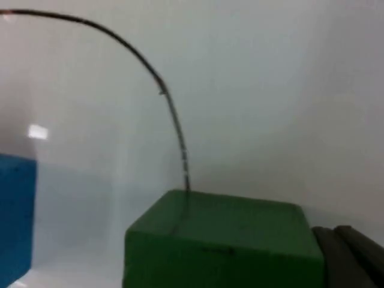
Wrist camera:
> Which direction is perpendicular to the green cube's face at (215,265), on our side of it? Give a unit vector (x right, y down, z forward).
[-0.20, -0.07, -0.98]
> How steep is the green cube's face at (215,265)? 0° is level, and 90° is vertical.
8°
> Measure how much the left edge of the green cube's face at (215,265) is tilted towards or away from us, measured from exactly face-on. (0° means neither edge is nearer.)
Away by 8°
